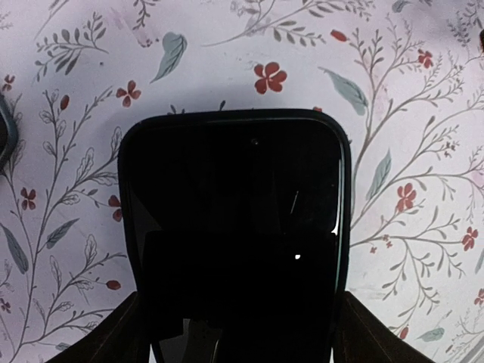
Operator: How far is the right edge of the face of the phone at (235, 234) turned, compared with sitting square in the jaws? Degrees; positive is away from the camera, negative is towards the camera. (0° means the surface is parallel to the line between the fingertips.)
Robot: -1
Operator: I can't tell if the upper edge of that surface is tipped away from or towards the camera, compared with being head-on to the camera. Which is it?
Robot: Towards
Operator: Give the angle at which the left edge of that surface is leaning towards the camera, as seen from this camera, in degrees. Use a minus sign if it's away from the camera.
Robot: -3
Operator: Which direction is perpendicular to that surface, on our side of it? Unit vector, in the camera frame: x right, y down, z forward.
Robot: (-0.02, 0.11, -0.99)
